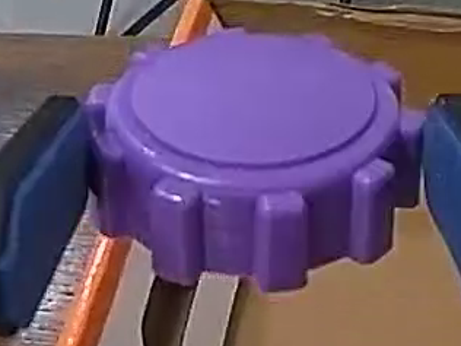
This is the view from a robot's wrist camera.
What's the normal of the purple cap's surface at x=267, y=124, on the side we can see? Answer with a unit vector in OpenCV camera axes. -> [0.00, -0.76, -0.65]
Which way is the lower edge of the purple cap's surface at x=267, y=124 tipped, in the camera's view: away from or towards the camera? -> towards the camera
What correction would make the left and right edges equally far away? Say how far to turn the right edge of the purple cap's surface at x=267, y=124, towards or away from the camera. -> turn it 2 deg towards the camera
